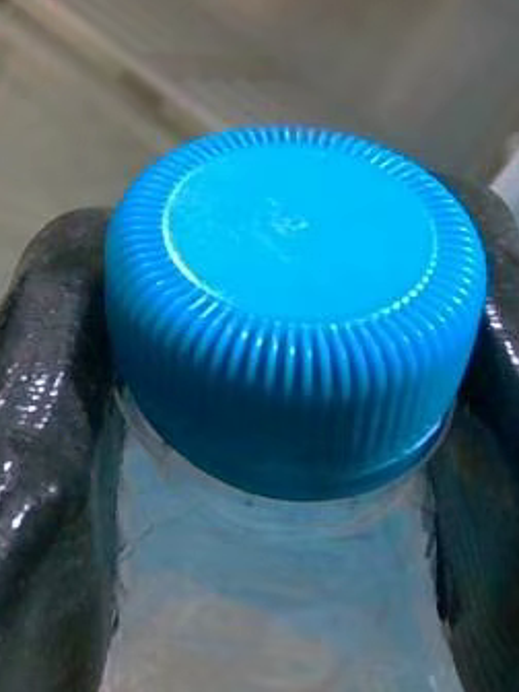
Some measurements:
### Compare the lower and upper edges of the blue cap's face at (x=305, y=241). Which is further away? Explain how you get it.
Normal (right, down, forward): (0.04, -0.65, -0.76)
Result: The upper edge

